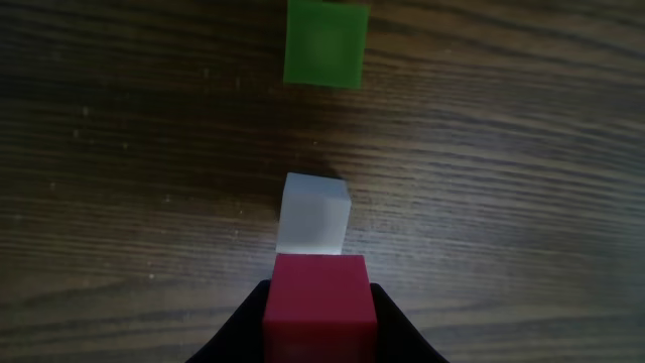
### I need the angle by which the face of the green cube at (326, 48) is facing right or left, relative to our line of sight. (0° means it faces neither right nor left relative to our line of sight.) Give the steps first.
Normal (right, down, forward): [0.07, 0.27, -0.96]
Result: right by 5°

